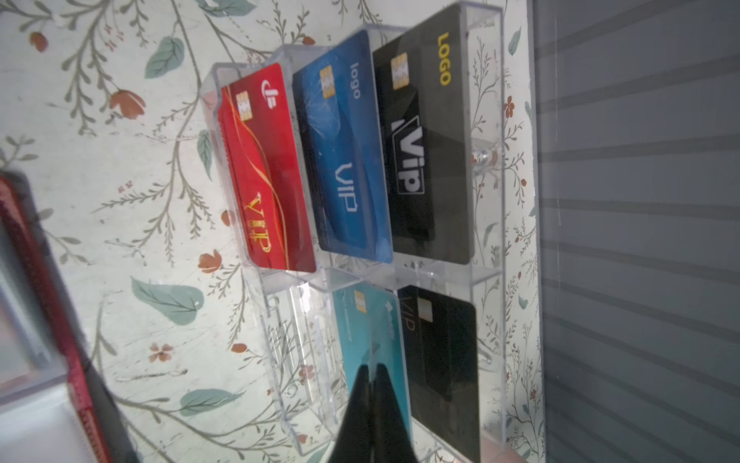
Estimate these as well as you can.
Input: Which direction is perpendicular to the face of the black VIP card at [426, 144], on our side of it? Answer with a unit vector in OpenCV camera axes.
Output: (-0.70, 0.26, -0.67)
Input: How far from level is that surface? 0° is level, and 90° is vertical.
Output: 76 degrees
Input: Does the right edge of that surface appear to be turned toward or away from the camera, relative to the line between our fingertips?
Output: Toward
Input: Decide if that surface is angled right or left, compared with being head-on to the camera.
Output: Left
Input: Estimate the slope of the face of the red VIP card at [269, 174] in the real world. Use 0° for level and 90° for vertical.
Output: 60 degrees
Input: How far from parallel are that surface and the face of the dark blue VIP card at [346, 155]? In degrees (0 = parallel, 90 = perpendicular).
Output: 13 degrees
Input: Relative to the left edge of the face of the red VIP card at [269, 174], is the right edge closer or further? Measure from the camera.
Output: Closer
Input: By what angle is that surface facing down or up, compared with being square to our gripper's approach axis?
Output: Up by 9 degrees
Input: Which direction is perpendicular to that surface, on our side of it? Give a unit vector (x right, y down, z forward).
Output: (-0.48, 0.26, -0.84)
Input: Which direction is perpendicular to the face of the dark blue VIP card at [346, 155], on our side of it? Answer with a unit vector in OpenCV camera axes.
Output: (-0.66, 0.26, -0.71)
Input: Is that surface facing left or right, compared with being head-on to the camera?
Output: Left
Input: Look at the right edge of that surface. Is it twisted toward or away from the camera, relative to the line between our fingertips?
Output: Toward
